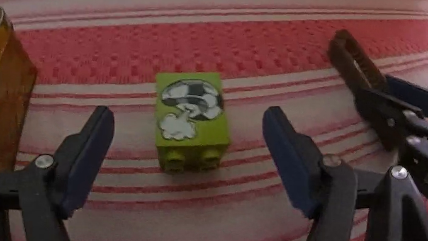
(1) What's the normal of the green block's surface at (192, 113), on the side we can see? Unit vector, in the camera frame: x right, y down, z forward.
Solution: [0.15, -0.43, -0.89]
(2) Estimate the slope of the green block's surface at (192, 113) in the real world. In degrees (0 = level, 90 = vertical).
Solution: 1 degree
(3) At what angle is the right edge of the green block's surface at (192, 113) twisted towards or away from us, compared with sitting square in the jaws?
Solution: Away by 3 degrees
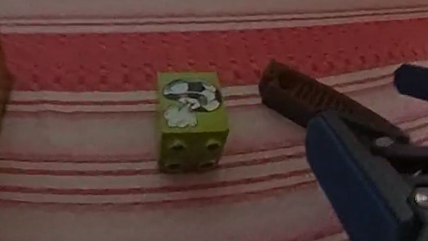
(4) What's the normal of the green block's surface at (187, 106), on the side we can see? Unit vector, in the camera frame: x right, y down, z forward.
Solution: [0.16, -0.60, -0.78]
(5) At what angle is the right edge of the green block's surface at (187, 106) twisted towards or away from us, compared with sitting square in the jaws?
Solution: Away by 1 degree
